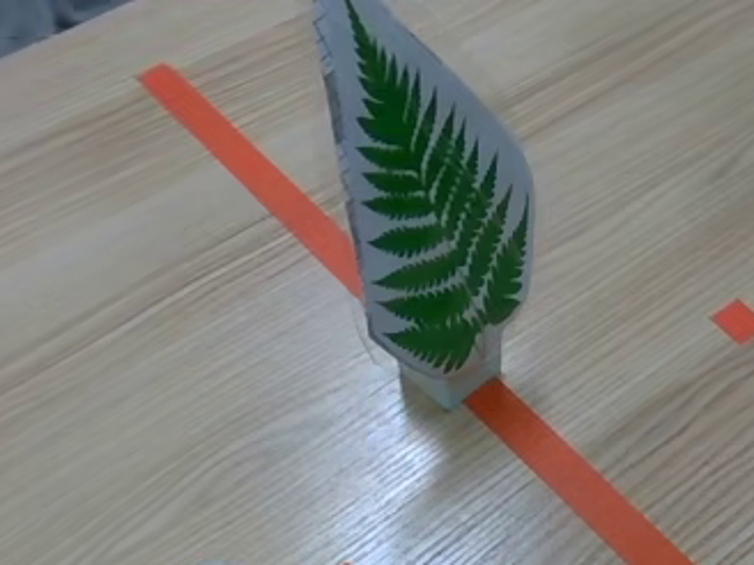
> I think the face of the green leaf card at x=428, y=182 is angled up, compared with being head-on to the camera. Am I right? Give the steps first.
Normal (right, down, forward): x=0.56, y=0.24, z=-0.79
Result: no
